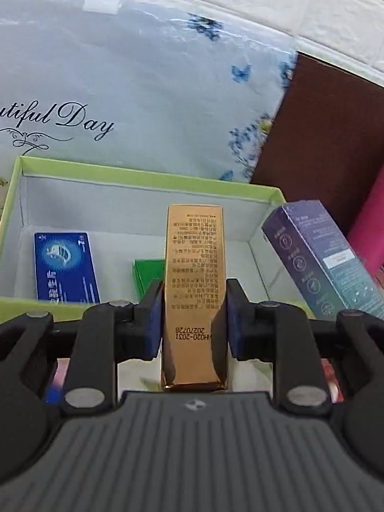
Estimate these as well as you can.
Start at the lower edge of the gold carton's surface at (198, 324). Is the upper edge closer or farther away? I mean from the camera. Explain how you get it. Normal (right, down, forward): [0.08, -0.44, -0.89]
Result: farther away
